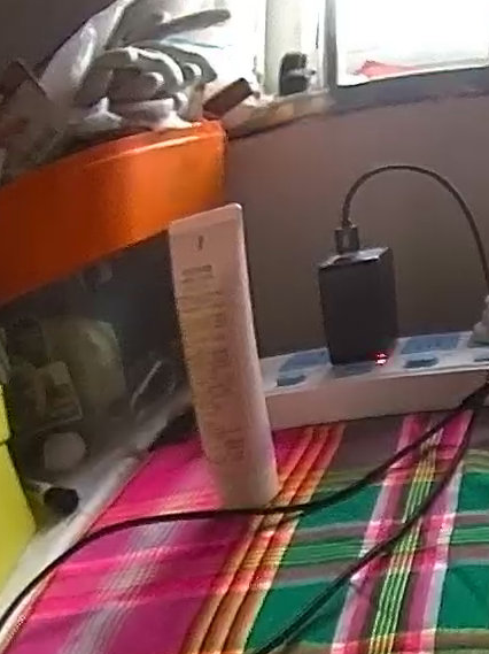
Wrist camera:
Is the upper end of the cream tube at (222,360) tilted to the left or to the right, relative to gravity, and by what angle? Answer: To the right by 1 degree.
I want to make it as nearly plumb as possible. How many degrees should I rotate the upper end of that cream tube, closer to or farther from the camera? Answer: Turn it closer to the camera by 5 degrees.
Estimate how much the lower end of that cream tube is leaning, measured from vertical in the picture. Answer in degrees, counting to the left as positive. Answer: -10
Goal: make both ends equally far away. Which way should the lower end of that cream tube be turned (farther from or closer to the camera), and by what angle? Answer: Turn it closer to the camera by 10 degrees.
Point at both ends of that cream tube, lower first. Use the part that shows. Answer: (254,508) and (203,212)
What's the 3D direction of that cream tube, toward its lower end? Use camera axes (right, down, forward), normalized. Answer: (0.21, 0.97, 0.12)
